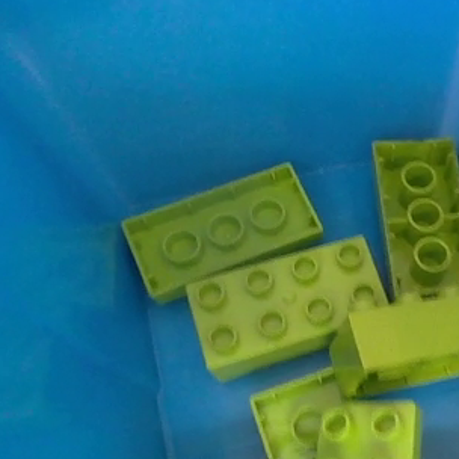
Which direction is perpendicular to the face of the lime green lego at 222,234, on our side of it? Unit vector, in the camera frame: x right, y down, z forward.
x=-0.18, y=-0.36, z=-0.92

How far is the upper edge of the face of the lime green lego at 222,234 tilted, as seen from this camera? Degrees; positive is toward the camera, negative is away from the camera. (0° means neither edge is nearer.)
-21

